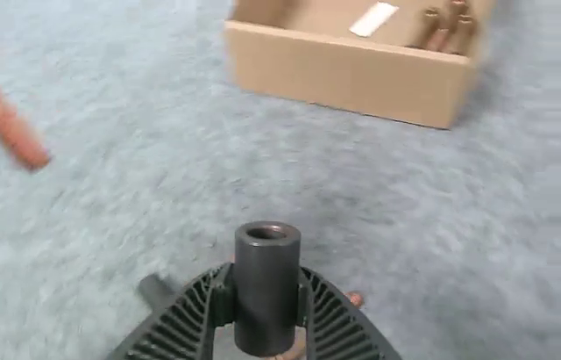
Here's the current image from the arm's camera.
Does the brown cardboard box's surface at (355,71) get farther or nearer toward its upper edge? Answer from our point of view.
Nearer.

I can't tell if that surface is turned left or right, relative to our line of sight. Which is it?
Left.

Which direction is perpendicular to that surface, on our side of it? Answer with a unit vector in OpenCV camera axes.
(-0.39, 0.81, -0.44)

